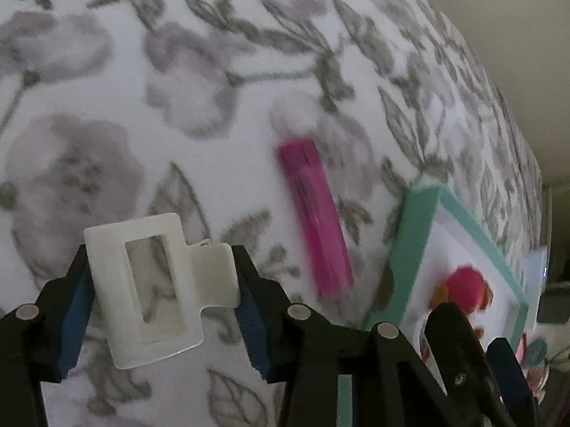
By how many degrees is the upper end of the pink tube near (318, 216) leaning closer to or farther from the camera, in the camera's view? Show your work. Ends: upper (292, 137); lower (338, 296)
Axis, lower to upper (right, down, forward): [-0.31, -0.95, -0.11]
Result: Closer to the camera by 9°
